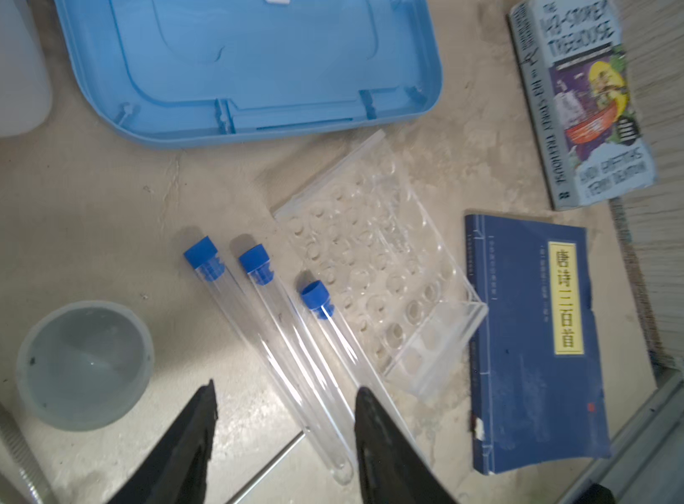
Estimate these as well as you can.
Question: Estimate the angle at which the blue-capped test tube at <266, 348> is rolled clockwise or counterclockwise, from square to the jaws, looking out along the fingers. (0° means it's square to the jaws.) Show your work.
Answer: Ends: upper <195, 244>; lower <353, 476>
Axis, lower to upper (right, down, forward): x=-0.51, y=-0.82, z=-0.26
Fingers: x=-0.19, y=-0.47, z=0.86
Result: counterclockwise by 35°

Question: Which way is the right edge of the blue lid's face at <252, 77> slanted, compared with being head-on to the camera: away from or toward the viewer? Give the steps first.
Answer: Normal (right, down, forward): x=0.52, y=-0.07, z=-0.85
Result: away from the viewer

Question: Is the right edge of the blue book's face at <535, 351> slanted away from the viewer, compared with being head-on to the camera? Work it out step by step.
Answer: Normal (right, down, forward): x=0.44, y=-0.08, z=-0.89
Result: yes

